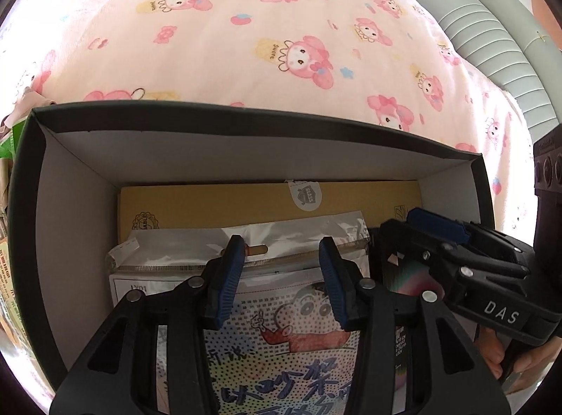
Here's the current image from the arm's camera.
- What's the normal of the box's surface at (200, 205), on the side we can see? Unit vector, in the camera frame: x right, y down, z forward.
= (0.33, -0.23, -0.91)
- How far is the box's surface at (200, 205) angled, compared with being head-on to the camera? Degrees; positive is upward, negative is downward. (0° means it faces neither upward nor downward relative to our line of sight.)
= 13
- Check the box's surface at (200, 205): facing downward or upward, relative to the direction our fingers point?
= Up
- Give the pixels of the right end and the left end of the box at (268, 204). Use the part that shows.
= (420, 196) and (117, 206)
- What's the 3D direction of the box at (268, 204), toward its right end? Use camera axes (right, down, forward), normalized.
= (0.93, -0.04, 0.37)
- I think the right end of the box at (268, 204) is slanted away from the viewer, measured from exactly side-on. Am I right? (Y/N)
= Y
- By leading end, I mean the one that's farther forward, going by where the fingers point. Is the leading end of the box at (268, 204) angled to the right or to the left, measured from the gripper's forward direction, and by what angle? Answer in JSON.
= {"direction": "right", "degrees": 70}
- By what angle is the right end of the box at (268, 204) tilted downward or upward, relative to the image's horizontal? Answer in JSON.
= {"direction": "up", "degrees": 2}
